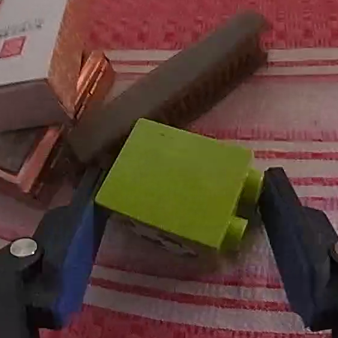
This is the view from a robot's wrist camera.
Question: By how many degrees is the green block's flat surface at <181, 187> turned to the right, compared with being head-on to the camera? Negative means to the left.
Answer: -7

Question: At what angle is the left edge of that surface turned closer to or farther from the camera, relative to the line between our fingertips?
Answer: farther from the camera by 7°

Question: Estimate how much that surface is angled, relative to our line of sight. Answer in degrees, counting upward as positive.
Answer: 21

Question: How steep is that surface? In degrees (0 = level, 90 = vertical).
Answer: 4°

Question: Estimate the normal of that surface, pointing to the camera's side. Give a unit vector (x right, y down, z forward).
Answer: [-0.15, -0.41, -0.90]

